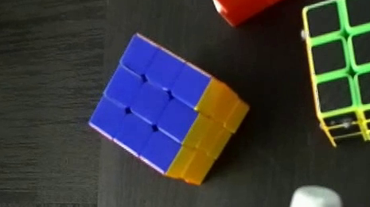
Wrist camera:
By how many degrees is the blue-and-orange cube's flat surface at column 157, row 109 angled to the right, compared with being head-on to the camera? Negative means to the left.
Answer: -25
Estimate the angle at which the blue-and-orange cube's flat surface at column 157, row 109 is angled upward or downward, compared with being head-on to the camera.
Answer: up by 14°
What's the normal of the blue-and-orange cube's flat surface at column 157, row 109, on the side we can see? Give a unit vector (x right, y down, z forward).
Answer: [-0.36, -0.24, -0.90]
